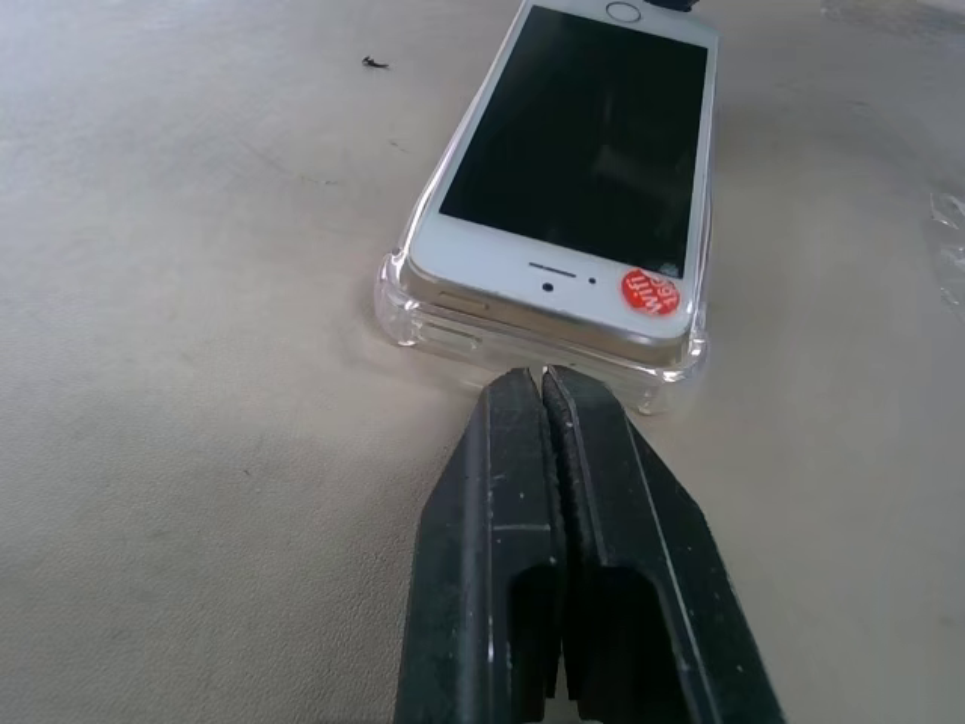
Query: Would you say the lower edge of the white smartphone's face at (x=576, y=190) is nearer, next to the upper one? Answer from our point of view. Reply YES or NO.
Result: YES
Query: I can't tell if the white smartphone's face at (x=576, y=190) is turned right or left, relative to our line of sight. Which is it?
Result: right
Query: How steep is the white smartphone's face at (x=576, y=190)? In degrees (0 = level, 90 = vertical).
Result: 6 deg
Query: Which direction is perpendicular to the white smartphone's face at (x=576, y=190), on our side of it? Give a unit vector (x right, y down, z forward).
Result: x=0.10, y=-0.51, z=-0.86
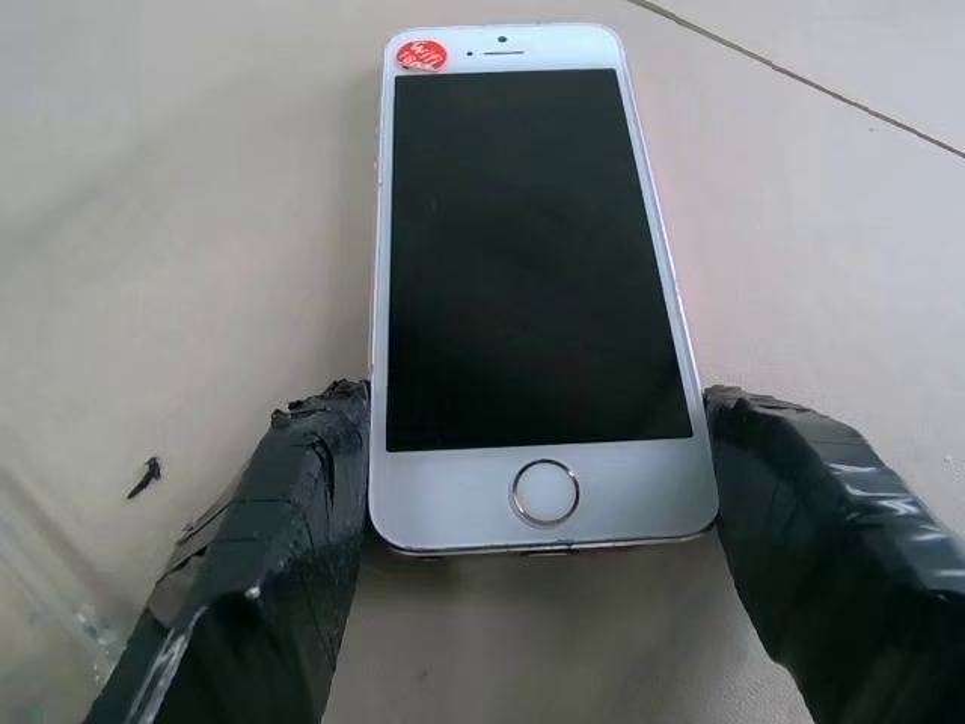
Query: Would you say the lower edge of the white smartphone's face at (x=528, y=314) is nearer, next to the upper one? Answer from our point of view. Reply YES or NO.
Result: YES
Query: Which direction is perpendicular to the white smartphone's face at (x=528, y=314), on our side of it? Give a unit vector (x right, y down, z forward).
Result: x=0.00, y=-0.44, z=-0.90
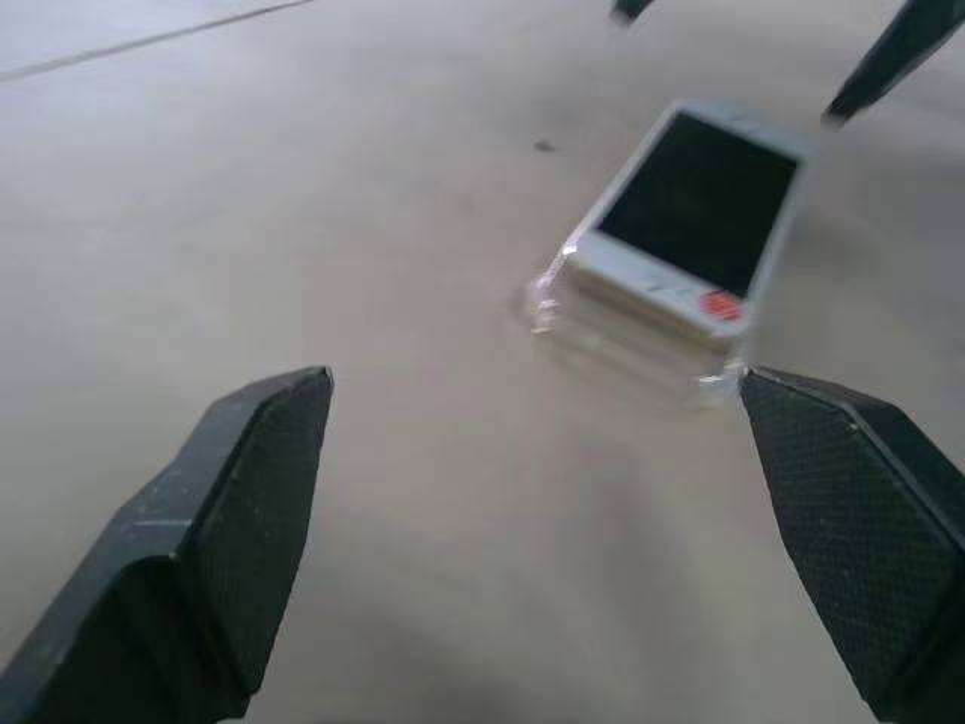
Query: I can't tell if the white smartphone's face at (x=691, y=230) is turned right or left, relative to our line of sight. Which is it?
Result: right
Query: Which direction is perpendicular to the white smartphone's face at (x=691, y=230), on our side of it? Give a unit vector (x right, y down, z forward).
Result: x=0.13, y=-0.59, z=-0.80
